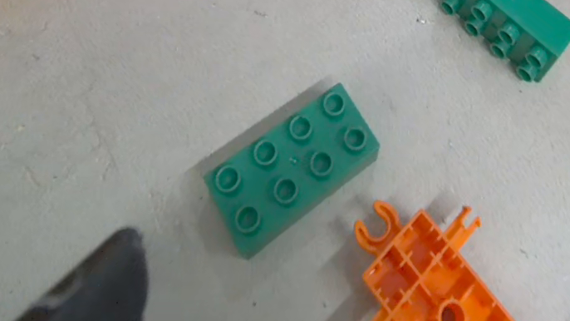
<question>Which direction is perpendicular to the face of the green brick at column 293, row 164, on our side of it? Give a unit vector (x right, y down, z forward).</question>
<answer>[-0.09, -0.24, -0.97]</answer>
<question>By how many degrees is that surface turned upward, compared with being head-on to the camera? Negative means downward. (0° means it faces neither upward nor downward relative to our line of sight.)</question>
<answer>14</answer>
